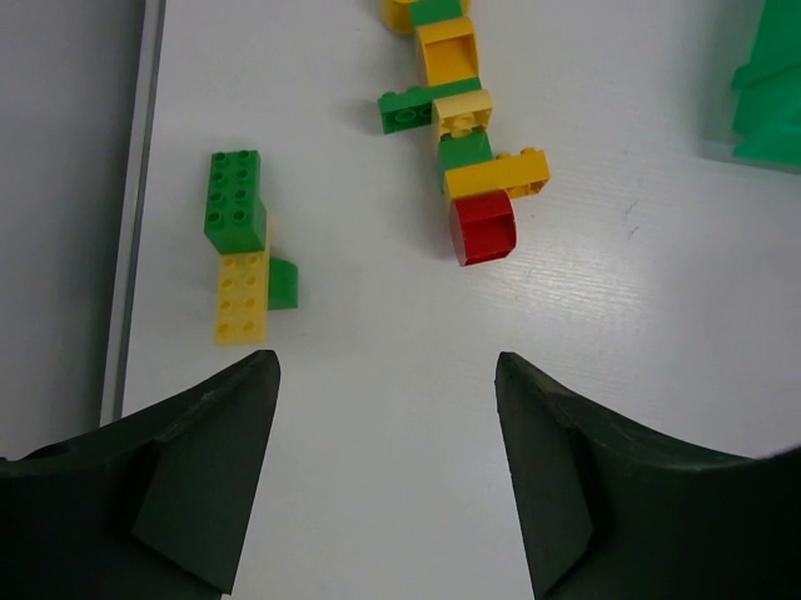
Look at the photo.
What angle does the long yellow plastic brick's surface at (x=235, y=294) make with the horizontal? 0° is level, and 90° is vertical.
30 deg.
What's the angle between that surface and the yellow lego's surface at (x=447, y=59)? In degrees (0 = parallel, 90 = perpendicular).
42 deg.
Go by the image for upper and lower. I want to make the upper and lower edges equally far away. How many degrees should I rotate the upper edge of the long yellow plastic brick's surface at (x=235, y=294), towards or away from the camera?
Turn it towards the camera by 26 deg.
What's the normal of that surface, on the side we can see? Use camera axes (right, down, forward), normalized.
x=0.02, y=-0.41, z=-0.91
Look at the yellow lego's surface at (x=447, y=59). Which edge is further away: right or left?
Right.
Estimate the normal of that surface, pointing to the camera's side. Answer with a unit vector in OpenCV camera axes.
x=0.09, y=0.29, z=-0.95
